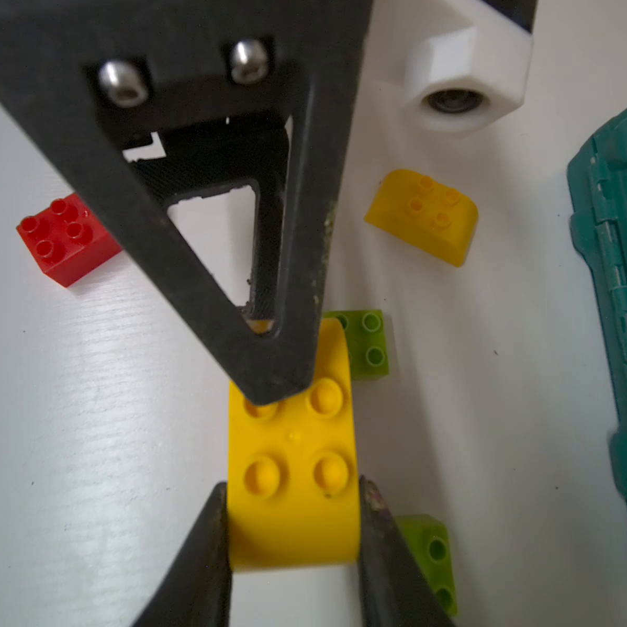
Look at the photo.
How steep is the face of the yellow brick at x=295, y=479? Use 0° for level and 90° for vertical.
5°.
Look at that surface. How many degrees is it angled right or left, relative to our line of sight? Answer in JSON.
{"direction": "right", "degrees": 2}
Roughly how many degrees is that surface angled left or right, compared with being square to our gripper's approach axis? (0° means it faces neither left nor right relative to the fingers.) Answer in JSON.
{"direction": "right", "degrees": 2}
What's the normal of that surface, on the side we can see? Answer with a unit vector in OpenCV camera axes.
(0.08, -0.22, -0.97)
